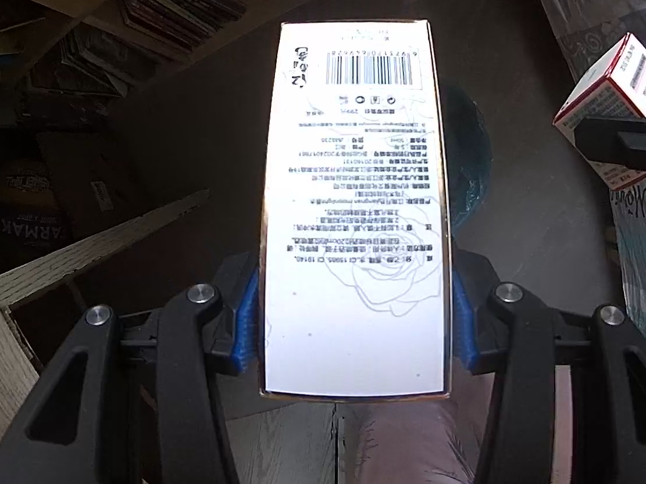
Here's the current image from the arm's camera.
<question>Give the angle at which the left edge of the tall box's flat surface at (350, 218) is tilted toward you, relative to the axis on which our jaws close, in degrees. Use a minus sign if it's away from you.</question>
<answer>-2</answer>
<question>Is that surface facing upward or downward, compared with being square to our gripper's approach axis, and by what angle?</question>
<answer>37° upward</answer>
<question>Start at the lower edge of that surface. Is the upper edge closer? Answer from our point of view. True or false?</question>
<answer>false</answer>
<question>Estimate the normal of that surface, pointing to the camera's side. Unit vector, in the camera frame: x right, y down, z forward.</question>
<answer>[-0.10, -0.10, -0.99]</answer>
